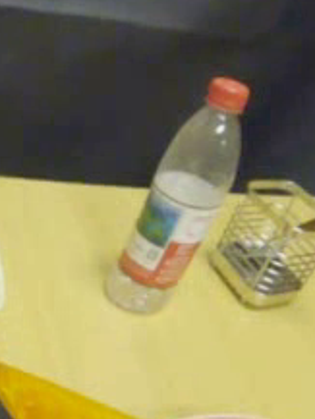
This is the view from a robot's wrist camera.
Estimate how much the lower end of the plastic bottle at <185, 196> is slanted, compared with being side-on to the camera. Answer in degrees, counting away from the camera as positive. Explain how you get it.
Ends: lower <124, 308>; upper <234, 79>
Axis, upper to lower (right, down, forward): (-0.37, 0.86, 0.35)
Result: 19
